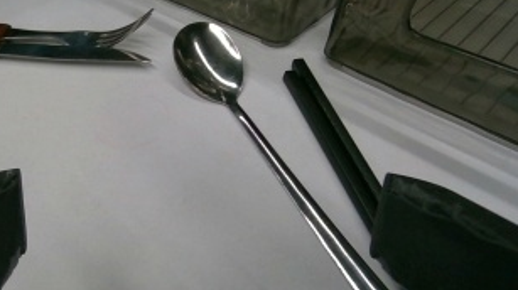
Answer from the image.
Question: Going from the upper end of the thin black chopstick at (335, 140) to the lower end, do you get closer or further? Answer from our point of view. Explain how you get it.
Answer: Ends: lower (384, 225); upper (290, 63)
Axis, upper to lower (right, down, forward): (0.29, 0.74, -0.61)
Result: closer

